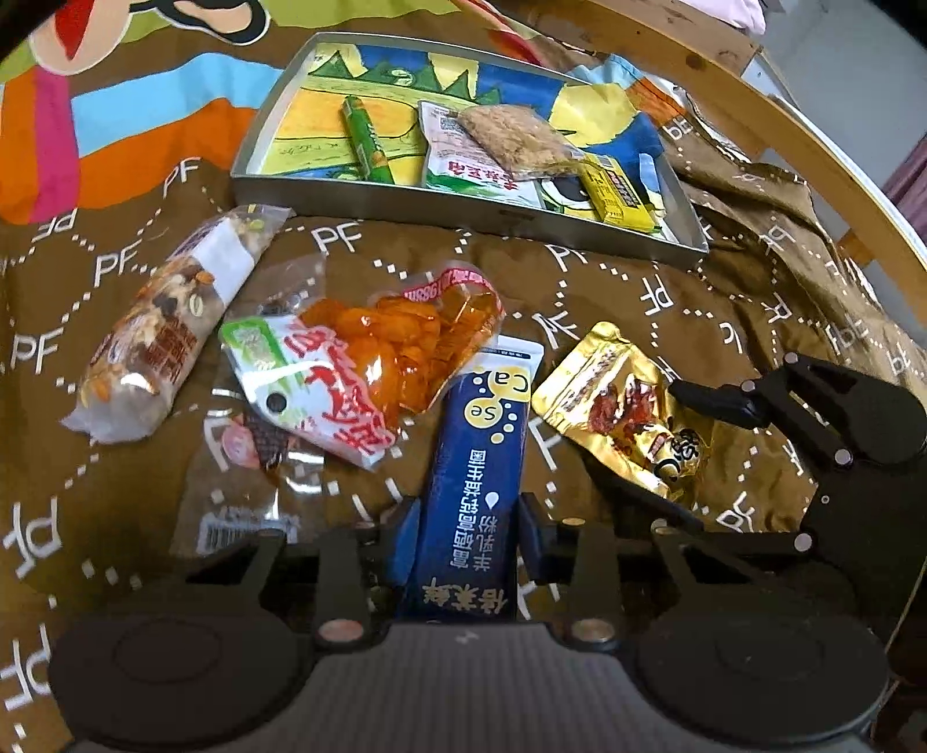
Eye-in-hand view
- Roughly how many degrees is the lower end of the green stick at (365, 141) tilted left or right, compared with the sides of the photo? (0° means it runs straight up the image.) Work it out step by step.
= Ends: lower (381, 188); upper (349, 95)
Result: 19° right
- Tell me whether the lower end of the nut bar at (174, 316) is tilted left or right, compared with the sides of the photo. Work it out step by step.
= Ends: lower (101, 452); upper (268, 194)
Result: left
